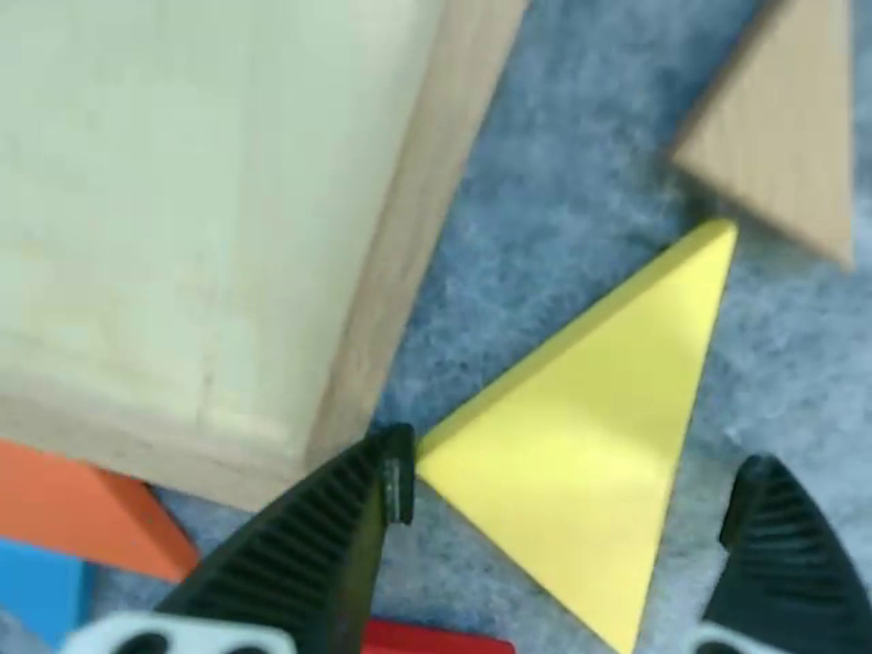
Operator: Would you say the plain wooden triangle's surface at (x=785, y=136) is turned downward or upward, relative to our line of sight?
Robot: Down.
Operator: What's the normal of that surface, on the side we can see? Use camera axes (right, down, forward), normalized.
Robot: x=-0.05, y=0.44, z=-0.90
